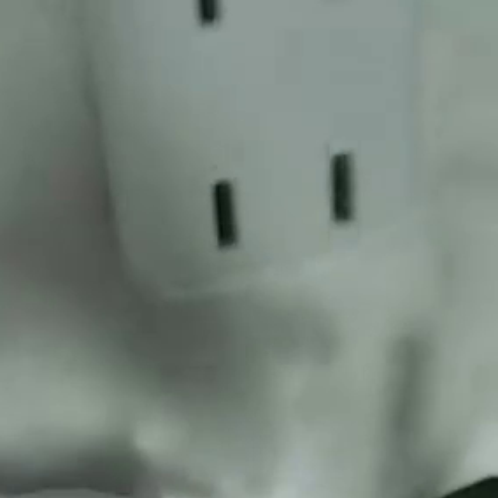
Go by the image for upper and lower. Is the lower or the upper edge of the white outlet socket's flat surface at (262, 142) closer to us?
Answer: upper
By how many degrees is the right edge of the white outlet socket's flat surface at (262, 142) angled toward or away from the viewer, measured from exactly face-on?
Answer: away by 26°
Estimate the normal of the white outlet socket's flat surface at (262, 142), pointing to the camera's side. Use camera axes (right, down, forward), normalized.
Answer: [0.42, 0.32, -0.85]
